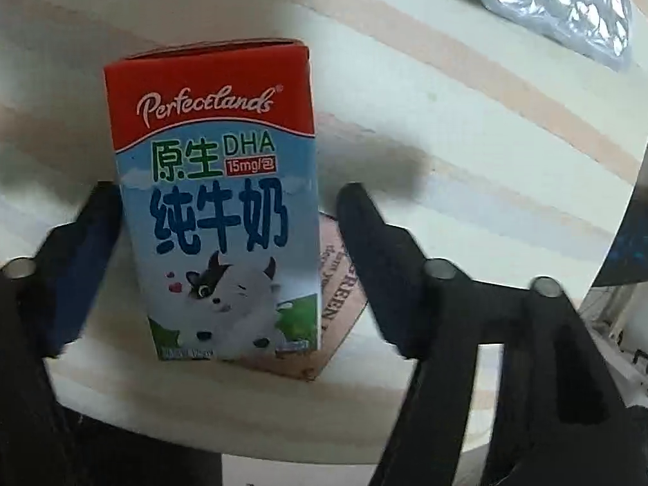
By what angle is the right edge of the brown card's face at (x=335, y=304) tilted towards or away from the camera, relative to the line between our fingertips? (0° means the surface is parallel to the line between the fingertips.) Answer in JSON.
{"direction": "towards", "degrees": 3}

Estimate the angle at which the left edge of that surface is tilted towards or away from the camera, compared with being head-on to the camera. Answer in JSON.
{"direction": "towards", "degrees": 14}

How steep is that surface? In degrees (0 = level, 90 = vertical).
3°

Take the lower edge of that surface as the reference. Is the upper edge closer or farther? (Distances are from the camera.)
closer

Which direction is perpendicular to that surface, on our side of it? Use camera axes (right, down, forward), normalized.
[0.18, 0.42, -0.89]

